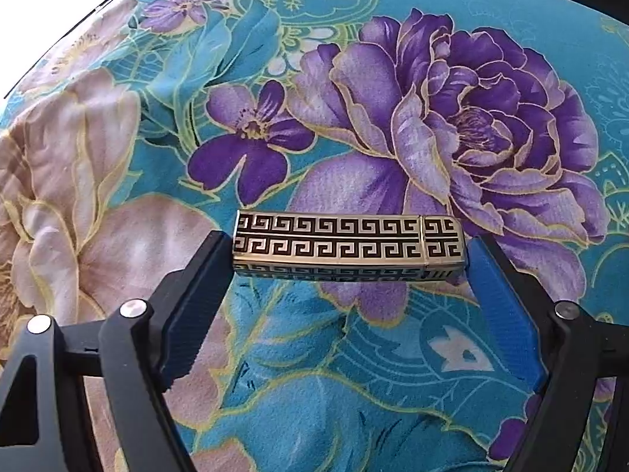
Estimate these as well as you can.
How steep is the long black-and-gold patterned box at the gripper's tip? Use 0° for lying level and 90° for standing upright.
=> 3 degrees.
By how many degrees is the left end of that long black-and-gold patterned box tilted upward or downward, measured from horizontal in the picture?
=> Up by 3 degrees.
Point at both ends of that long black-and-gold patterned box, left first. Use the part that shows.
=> (232,238) and (467,251)
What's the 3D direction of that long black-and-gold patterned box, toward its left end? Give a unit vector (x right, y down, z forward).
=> [-0.99, -0.07, 0.14]
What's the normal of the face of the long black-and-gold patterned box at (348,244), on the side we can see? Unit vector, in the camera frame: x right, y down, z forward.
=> [-0.10, -0.55, -0.83]
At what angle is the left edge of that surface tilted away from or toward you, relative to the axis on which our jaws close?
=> Away by 3 degrees.
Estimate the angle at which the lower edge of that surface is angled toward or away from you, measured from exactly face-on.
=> Toward by 32 degrees.
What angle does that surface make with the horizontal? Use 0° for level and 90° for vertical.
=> 13 degrees.
